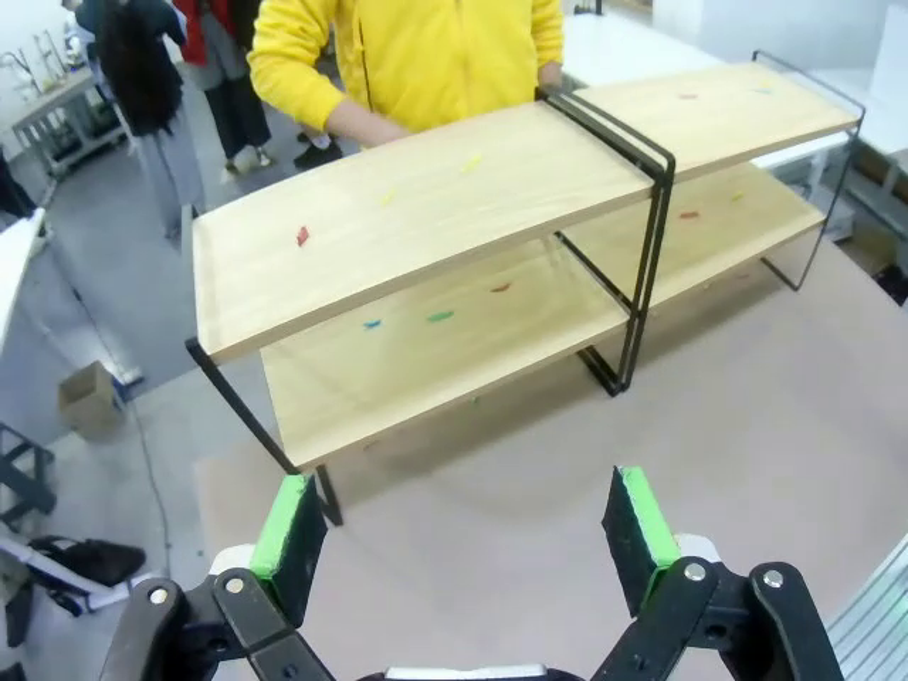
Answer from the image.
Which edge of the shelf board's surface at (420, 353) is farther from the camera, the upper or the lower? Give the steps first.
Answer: Normal (right, down, forward): (-0.11, -0.63, -0.77)
Result: Upper
